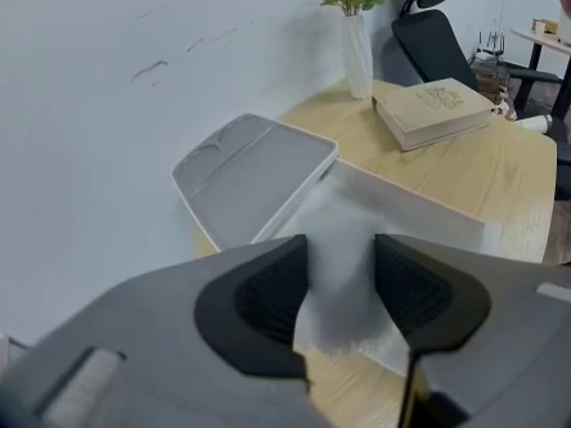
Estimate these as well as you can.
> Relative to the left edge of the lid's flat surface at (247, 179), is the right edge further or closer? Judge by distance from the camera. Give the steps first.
Normal (right, down, forward): [-0.38, -0.44, -0.81]
Result: closer
